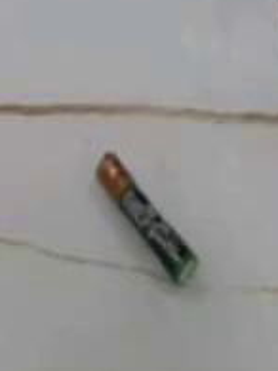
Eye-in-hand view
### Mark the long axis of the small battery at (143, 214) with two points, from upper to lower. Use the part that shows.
(100, 160) and (188, 272)

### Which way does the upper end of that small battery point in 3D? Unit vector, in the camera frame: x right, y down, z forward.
(-0.66, -0.61, 0.44)

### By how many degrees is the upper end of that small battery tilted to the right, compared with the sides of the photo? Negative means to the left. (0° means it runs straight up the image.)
-38

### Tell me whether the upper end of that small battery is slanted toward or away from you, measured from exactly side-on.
Away.

